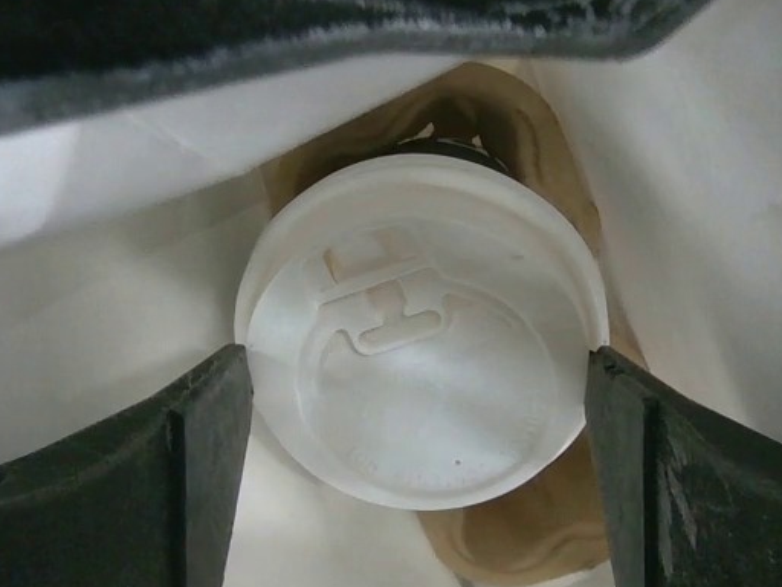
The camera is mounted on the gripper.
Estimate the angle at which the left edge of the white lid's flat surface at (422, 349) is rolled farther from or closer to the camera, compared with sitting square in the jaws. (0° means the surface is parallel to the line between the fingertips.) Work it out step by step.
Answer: Normal (right, down, forward): (-0.05, 0.35, -0.93)
Line between the fingertips: (1.00, 0.00, -0.05)
Result: 0 degrees
